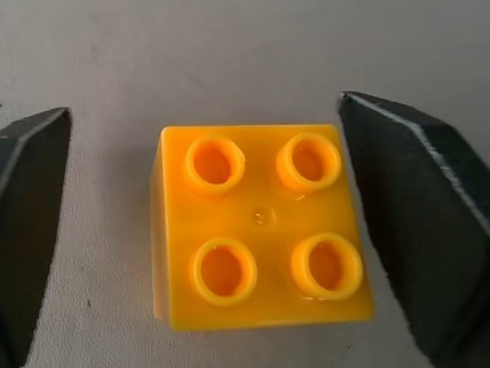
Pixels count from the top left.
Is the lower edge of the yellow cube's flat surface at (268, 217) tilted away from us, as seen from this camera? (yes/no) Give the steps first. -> Normal (right, down, forward): [0.22, -0.20, -0.95]
Result: no
